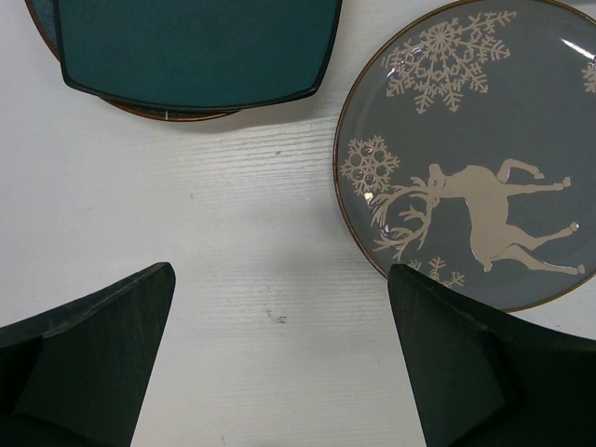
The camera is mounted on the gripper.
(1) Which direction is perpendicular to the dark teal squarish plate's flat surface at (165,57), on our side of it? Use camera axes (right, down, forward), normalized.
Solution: [-0.04, 0.08, -1.00]
